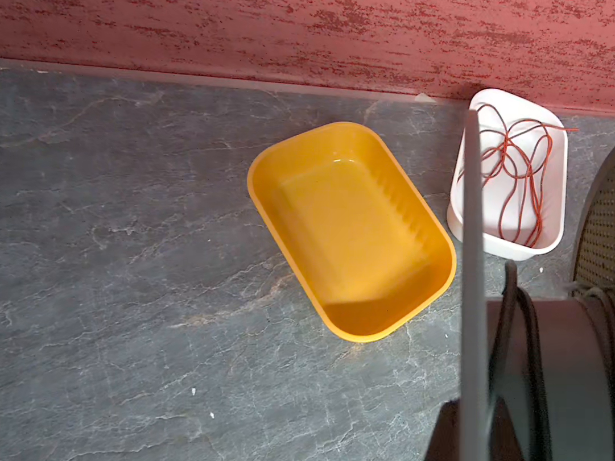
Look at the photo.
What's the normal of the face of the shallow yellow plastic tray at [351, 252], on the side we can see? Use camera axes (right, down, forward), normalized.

[-0.04, -0.39, -0.92]

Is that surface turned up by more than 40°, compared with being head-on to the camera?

No.

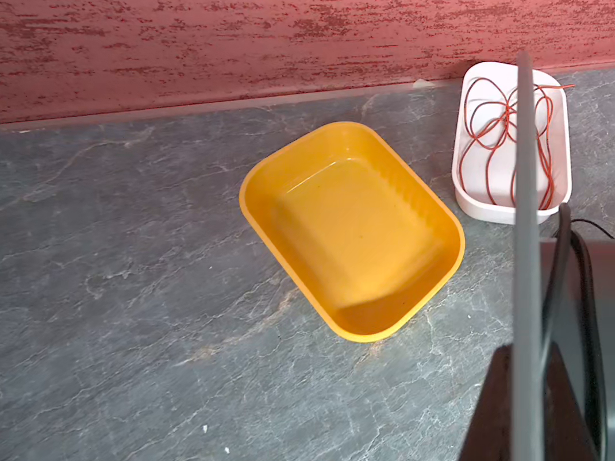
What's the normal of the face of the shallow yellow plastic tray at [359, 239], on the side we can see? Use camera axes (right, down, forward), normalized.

[-0.20, -0.38, -0.90]

